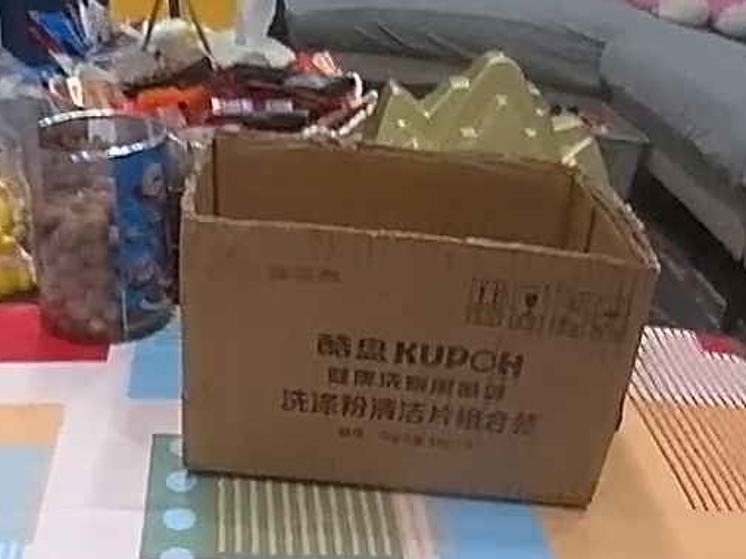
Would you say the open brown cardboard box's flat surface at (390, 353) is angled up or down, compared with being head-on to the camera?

Down.

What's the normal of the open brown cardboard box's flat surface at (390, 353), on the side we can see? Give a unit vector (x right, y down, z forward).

(0.03, 0.44, -0.90)

